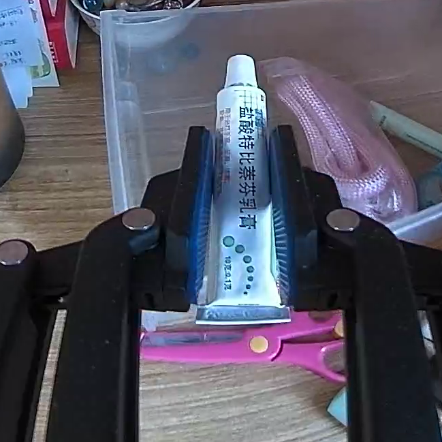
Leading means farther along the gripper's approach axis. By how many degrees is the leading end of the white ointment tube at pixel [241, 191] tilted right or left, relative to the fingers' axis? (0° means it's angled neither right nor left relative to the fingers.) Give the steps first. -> Ends: upper [242, 54]; lower [241, 326]
Axis, lower to upper (right, down, forward): [0.04, -0.89, 0.46]
Fingers: [0.04, -0.65, 0.76]
Result: 0 deg
